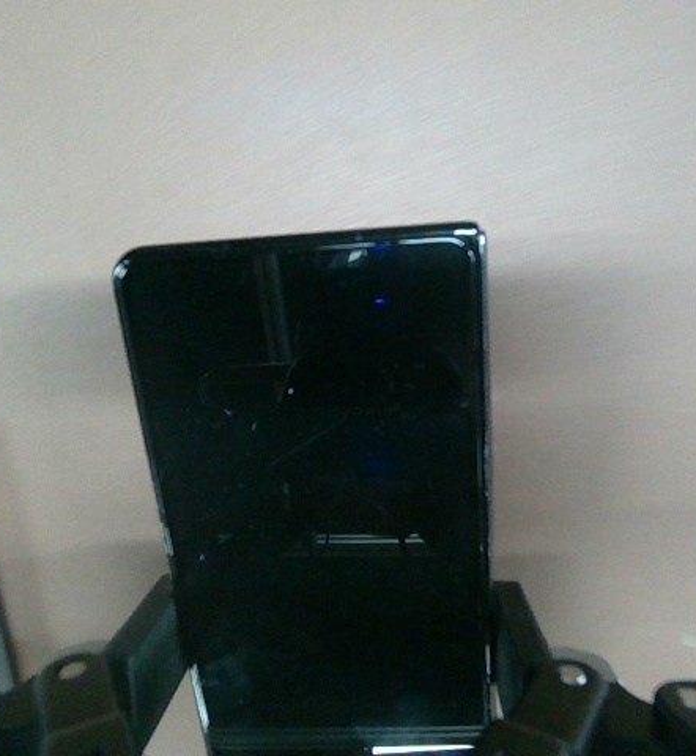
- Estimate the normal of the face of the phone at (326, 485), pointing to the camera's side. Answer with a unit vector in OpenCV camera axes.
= [-0.08, 0.28, -0.96]
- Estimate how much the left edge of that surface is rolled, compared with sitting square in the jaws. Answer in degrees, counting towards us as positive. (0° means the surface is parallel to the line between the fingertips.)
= -2
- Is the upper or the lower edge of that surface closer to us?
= the upper edge
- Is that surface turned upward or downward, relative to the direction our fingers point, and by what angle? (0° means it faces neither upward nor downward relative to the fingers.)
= 10° downward
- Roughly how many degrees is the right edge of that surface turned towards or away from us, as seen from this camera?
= 7° towards us
